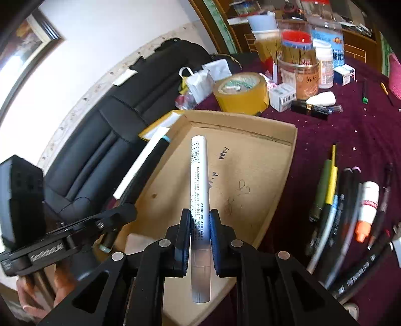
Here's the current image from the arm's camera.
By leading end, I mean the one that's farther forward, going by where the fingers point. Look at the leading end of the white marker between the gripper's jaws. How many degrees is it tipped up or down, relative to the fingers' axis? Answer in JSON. {"direction": "up", "degrees": 49}
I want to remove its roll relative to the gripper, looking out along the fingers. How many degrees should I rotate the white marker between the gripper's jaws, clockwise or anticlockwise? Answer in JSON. {"turn": "clockwise", "degrees": 1}
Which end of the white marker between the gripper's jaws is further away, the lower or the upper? The upper end
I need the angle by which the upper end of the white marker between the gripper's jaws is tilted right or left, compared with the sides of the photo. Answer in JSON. {"direction": "left", "degrees": 1}
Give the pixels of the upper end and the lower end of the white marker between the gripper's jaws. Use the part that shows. 198,135 and 201,302
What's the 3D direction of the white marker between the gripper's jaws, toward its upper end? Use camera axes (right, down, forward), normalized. (-0.02, -0.87, 0.50)
